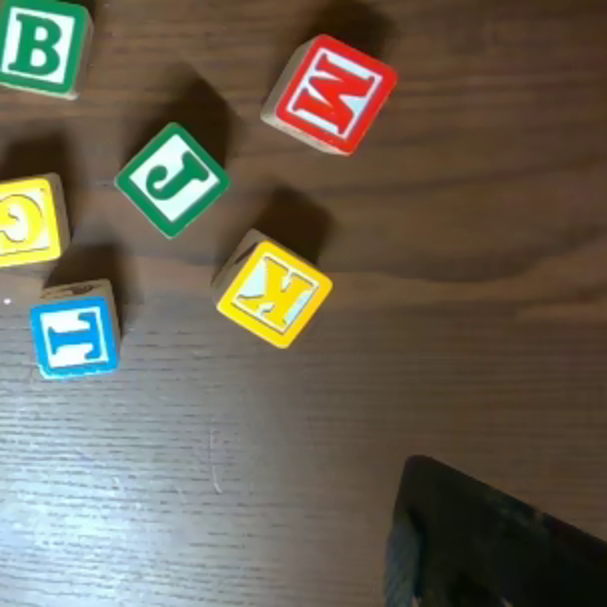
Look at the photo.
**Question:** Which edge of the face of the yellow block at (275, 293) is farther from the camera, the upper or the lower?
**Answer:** lower

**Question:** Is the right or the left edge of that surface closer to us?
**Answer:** left

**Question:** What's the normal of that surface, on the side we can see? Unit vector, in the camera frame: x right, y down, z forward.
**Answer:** [0.20, 0.24, -0.95]

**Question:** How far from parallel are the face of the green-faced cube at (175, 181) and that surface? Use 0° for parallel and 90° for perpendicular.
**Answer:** 0 deg

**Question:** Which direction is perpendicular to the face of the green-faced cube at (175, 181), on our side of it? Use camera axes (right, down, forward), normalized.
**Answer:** [0.20, 0.24, -0.95]

